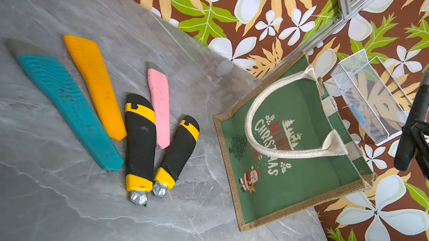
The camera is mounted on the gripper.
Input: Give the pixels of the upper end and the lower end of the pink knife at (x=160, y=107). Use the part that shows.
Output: (x=156, y=62) and (x=165, y=148)
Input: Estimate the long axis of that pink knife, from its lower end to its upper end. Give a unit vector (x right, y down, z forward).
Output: (-0.16, -0.85, 0.50)
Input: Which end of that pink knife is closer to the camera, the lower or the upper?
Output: lower
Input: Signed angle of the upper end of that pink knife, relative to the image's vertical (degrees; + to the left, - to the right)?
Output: 6
